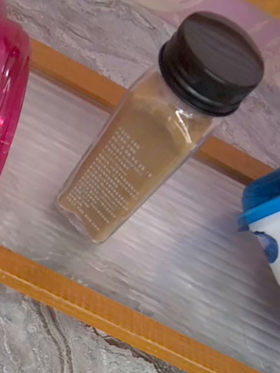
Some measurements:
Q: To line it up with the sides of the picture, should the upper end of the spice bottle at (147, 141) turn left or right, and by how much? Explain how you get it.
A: Ends: upper (241, 29); lower (76, 226)
Result: Turn it left by 40°.
